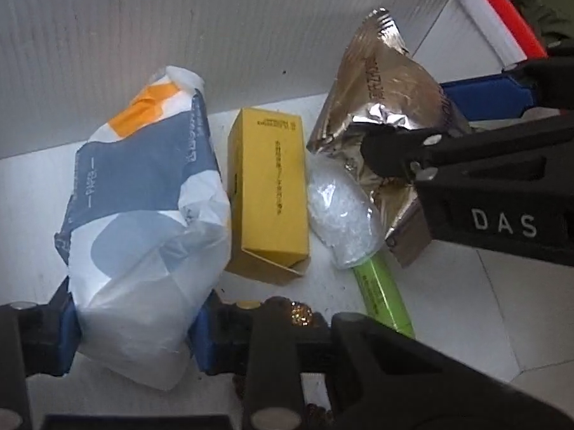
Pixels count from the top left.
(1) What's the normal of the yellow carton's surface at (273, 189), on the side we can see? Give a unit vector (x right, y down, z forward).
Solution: (0.30, -0.35, -0.89)
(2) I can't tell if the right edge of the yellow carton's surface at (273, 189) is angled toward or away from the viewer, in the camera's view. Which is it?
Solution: away
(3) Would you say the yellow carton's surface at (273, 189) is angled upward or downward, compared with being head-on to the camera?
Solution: up
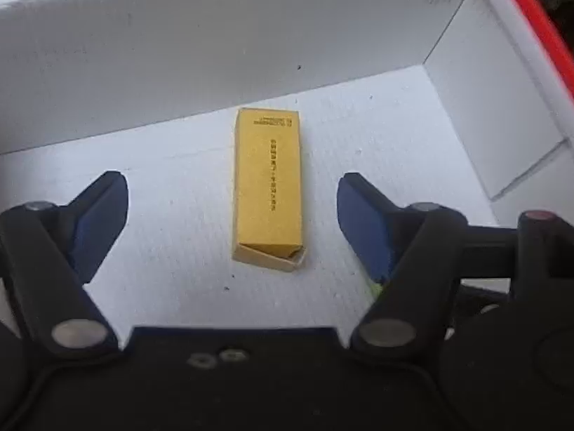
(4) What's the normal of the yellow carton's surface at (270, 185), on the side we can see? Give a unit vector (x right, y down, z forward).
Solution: (0.15, -0.28, -0.95)
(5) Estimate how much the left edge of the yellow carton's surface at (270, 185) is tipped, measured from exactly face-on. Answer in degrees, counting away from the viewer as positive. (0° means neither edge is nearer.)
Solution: -8
